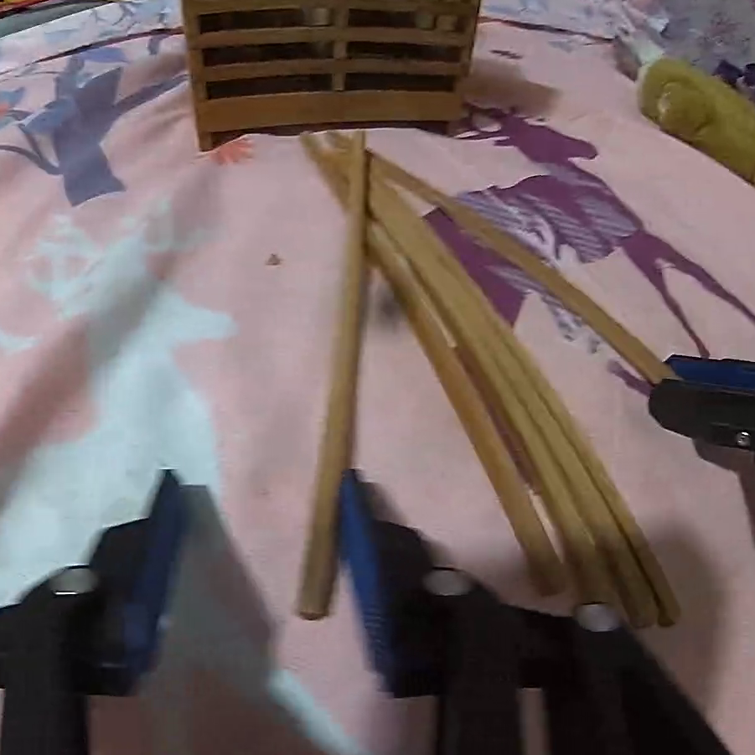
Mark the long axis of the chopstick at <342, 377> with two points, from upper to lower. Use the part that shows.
<362, 133> and <310, 619>

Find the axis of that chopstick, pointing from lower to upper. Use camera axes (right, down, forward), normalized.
(0.05, -0.82, 0.57)

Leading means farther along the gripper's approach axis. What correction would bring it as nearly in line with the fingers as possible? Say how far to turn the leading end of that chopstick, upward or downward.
Turn it 39° downward.

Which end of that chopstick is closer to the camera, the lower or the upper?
The lower end.

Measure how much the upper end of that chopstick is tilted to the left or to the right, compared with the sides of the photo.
6° to the right.

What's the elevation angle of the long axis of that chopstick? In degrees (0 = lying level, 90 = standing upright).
0°.

